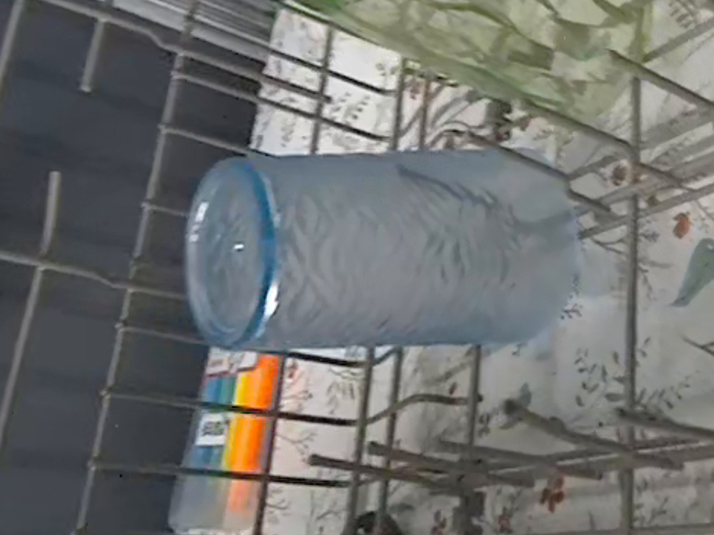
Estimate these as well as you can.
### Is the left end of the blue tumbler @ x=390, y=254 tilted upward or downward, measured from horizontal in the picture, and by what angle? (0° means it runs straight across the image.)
Down by 1°

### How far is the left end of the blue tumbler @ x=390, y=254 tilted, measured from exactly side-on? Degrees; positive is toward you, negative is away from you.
29

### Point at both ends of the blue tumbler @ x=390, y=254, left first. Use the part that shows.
x=184, y=255 and x=578, y=252

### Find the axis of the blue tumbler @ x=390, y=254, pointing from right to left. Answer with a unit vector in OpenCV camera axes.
[-0.90, 0.00, -0.44]

